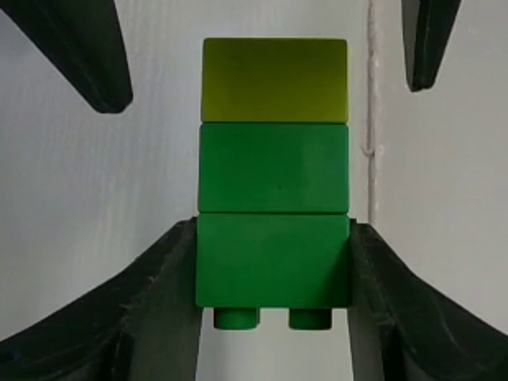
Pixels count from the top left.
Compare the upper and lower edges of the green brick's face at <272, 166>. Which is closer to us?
Lower
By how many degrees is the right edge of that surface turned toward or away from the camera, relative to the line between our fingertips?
Away by 2 degrees
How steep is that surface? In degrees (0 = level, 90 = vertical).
23 degrees
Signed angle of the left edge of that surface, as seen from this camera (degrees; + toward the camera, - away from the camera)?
-1
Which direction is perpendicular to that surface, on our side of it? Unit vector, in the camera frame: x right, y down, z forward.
[-0.05, -0.13, -0.99]
